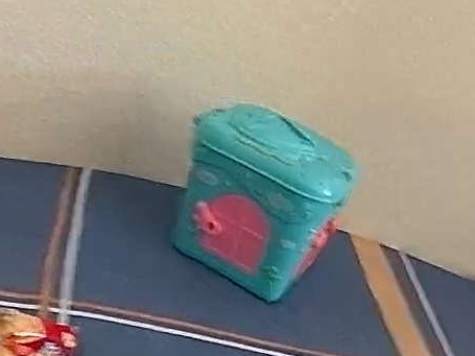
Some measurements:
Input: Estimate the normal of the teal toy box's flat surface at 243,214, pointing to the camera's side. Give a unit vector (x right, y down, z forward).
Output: (-0.39, 0.34, -0.85)
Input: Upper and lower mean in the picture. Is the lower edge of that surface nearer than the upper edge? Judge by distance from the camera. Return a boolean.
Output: false
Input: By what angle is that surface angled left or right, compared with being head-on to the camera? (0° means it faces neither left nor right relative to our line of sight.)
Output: 25° left
